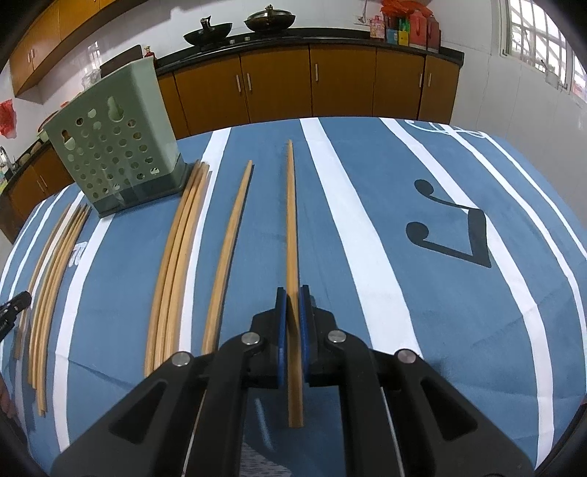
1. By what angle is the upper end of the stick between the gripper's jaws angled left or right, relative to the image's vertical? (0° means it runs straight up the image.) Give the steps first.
Ends: upper <290, 140>; lower <295, 427>
Result: 1° left
